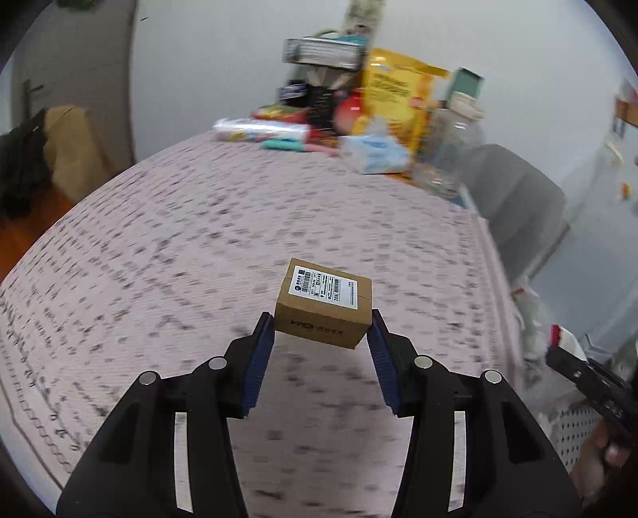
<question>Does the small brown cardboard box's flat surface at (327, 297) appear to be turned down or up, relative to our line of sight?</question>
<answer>up</answer>
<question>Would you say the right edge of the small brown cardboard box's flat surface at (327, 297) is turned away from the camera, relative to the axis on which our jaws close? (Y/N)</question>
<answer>Y</answer>
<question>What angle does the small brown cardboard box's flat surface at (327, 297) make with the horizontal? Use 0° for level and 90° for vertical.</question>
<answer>2°</answer>
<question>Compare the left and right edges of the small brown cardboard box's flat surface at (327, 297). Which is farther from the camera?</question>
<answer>the right edge</answer>
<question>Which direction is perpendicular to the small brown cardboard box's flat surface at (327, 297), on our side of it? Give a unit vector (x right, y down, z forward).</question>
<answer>(0.17, -0.68, -0.72)</answer>
